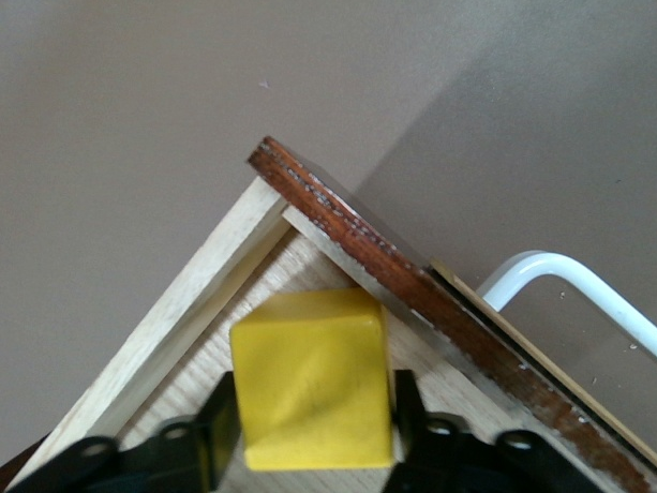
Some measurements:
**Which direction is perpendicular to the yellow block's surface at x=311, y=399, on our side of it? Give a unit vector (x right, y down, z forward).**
[-0.15, 0.09, -0.99]

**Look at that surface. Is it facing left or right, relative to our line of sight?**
left

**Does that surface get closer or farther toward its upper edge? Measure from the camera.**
closer

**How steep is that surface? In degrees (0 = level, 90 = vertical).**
7°

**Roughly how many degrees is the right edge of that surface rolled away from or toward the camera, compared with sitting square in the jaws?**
7° toward the camera

